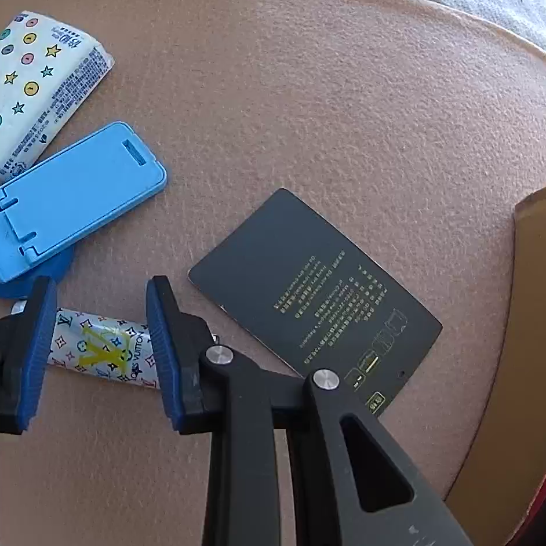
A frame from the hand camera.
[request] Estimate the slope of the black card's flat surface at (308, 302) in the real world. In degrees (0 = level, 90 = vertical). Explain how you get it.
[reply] Normal (right, down, forward): [0.13, -0.06, -0.99]
Up: [0.12, -0.06, -0.99]
Result: 0 degrees
